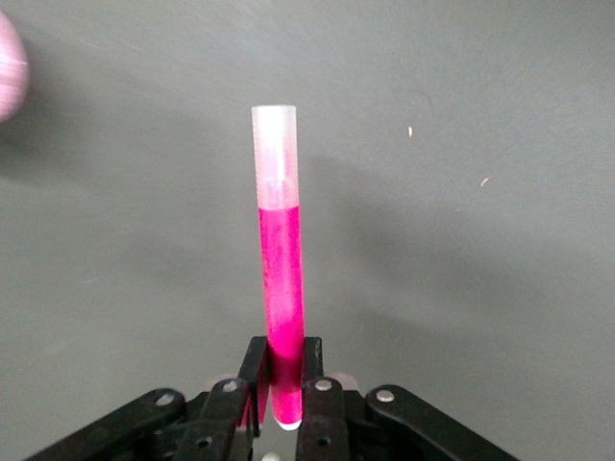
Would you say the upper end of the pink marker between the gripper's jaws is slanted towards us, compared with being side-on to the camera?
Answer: yes
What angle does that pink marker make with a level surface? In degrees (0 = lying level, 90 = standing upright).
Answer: 7°
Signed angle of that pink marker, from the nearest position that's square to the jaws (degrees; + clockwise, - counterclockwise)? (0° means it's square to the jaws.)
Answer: -1
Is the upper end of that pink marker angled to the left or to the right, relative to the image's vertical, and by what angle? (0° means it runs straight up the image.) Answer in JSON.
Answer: {"direction": "left", "degrees": 3}
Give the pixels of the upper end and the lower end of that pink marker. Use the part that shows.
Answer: <272, 105> and <289, 429>
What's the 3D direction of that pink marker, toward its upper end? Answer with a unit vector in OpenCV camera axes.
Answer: (-0.04, -0.99, -0.15)
